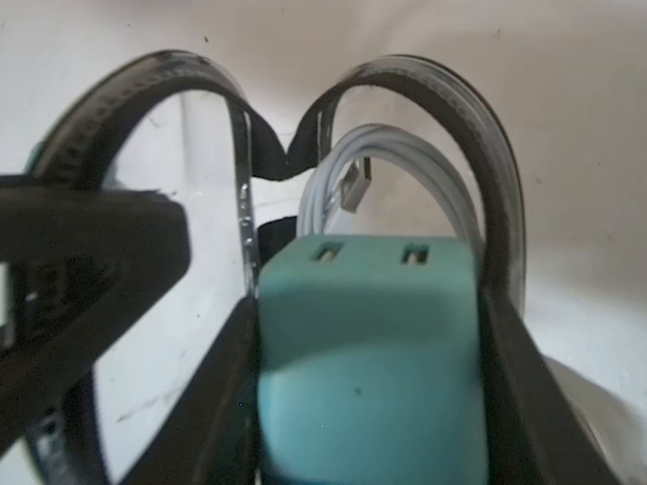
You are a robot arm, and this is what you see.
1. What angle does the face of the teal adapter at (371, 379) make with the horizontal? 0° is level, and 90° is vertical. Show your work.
Normal (right, down, forward): (-0.17, 0.23, -0.96)
Up: (-0.51, 0.07, -0.86)
Result: 22°
